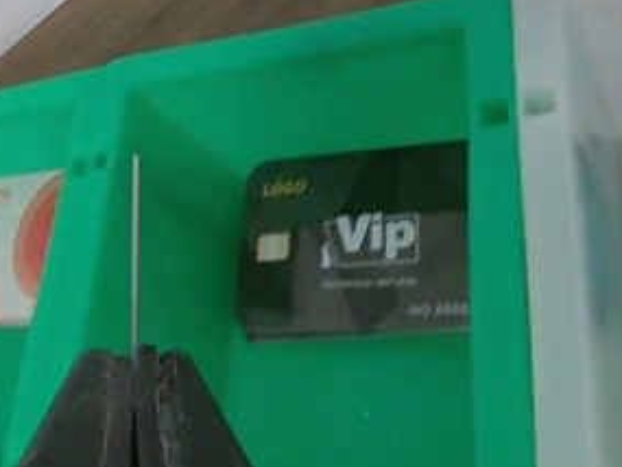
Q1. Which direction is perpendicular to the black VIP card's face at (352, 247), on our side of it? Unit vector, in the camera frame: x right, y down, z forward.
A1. (-0.39, -0.26, -0.88)

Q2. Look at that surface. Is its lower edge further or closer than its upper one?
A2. closer

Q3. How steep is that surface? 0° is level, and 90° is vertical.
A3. 5°

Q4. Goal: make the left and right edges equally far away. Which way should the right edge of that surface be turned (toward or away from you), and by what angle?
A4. turn it away from me by 21°

